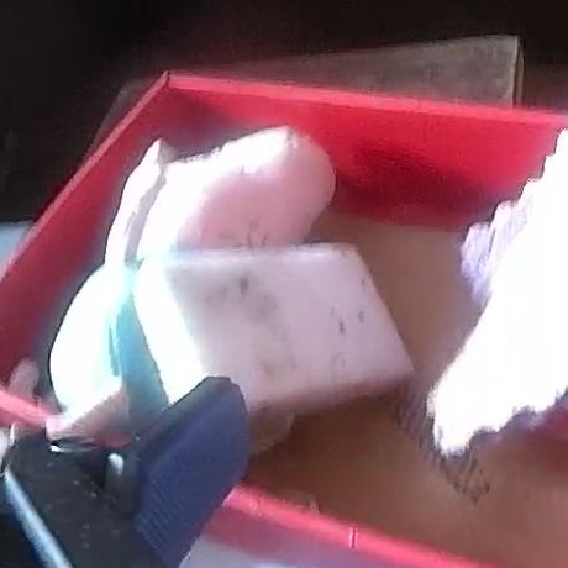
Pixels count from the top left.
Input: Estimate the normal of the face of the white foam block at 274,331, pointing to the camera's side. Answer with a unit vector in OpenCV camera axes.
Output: x=0.48, y=-0.52, z=-0.70
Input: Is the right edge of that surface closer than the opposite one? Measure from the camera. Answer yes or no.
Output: no
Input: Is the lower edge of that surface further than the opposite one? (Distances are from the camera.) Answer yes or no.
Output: no
